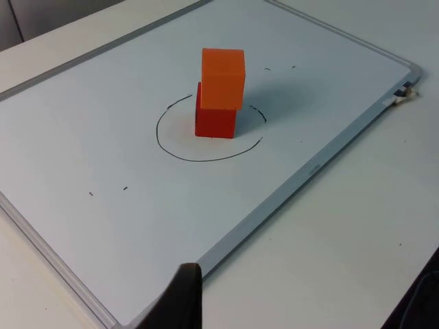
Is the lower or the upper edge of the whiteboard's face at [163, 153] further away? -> upper
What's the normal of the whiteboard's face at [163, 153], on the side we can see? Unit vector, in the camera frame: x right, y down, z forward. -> (0.03, -0.67, -0.74)
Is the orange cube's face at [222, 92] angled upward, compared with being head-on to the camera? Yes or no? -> no
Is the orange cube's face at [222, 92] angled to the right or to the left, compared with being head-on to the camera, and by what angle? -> 0°
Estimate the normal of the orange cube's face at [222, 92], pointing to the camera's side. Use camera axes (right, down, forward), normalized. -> (0.00, 0.70, -0.72)
